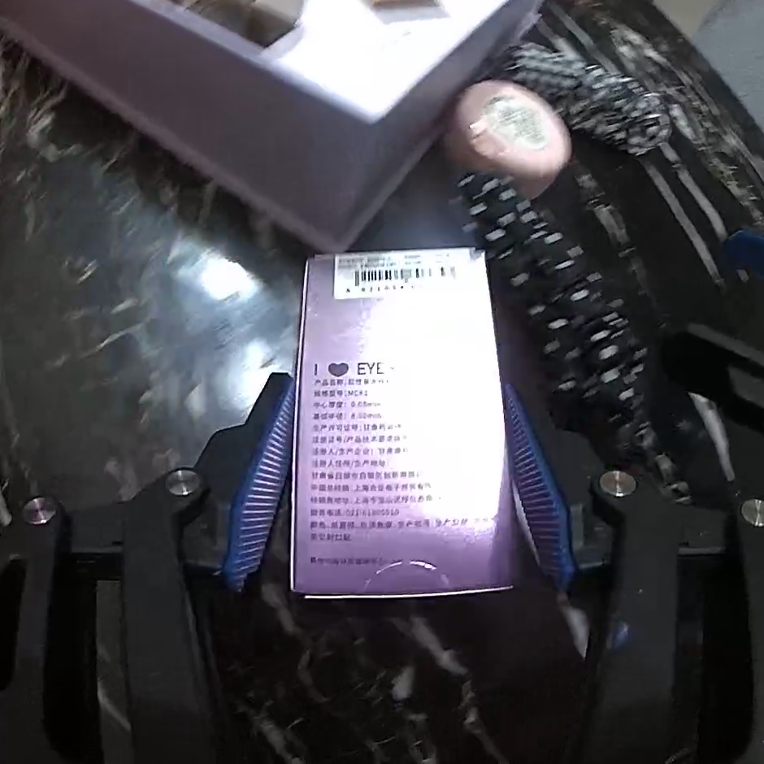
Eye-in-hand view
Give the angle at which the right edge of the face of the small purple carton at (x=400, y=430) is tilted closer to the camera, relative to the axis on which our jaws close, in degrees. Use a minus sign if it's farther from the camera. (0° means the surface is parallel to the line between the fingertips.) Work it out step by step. Normal (right, down, forward): x=0.02, y=-0.32, z=-0.95
Line between the fingertips: x=1.00, y=0.01, z=-0.01
Result: -1
